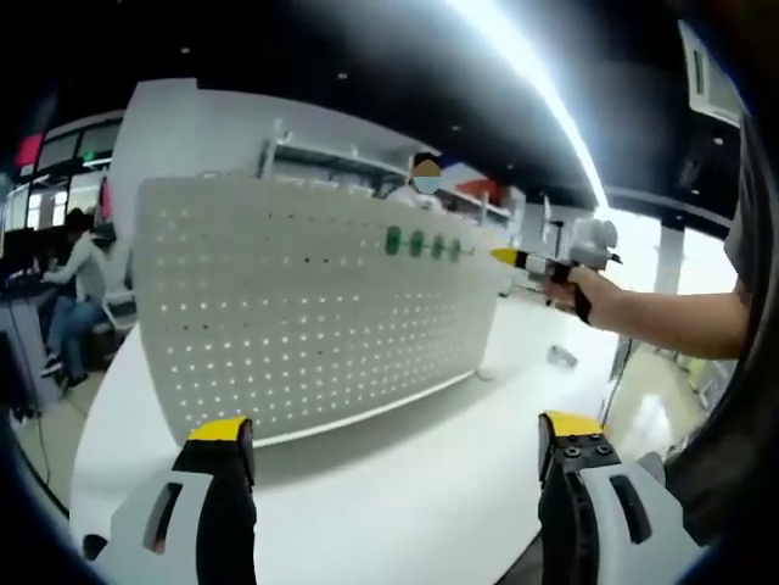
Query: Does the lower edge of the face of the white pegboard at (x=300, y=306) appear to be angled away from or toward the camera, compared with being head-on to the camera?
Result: away from the camera
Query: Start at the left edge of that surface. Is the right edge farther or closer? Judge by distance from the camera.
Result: farther
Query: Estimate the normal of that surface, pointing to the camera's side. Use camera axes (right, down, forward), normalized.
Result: (0.61, 0.25, -0.75)
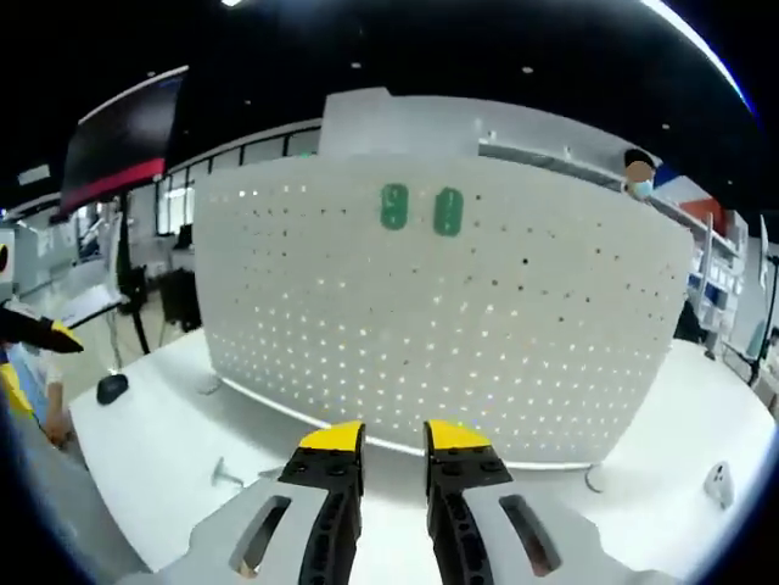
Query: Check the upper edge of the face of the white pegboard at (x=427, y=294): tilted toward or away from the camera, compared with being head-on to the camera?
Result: toward the camera
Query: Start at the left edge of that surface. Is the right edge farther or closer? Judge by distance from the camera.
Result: closer
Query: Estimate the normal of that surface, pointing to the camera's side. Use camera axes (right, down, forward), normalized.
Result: (-0.28, 0.26, -0.93)
